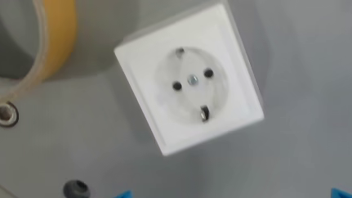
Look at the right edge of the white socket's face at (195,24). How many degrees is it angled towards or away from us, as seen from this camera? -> towards by 6 degrees
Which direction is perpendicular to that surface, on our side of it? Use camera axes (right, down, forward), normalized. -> [-0.14, 0.21, -0.97]
